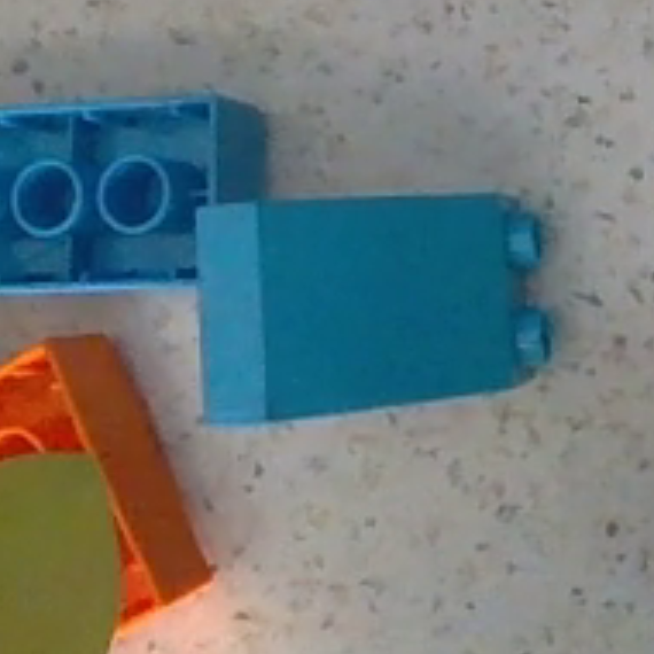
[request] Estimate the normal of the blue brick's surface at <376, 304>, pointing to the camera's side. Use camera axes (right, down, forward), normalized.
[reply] (0.52, -0.03, -0.85)
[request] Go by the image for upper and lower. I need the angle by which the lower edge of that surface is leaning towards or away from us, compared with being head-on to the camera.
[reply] 3 degrees towards
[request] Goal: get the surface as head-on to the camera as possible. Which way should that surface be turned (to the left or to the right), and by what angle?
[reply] turn it 33 degrees left
